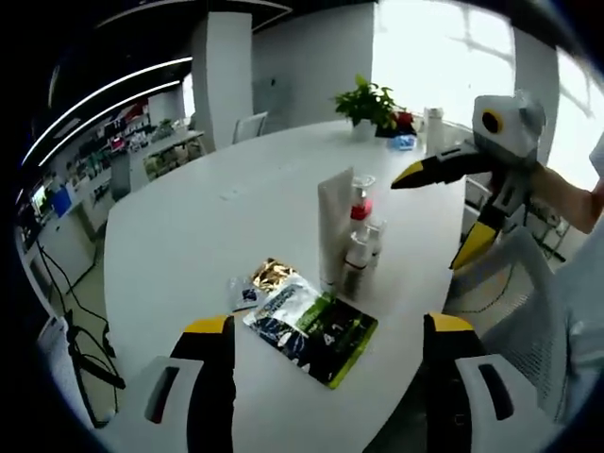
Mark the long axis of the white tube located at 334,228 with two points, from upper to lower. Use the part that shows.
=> 338,166 and 328,291
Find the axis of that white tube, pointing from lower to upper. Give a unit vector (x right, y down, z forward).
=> x=-0.03, y=-0.83, z=-0.56
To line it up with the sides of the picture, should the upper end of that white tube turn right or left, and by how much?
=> turn it 4 degrees left
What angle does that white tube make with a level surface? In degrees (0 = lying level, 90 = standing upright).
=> 86 degrees
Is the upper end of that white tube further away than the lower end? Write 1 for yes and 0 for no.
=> 0
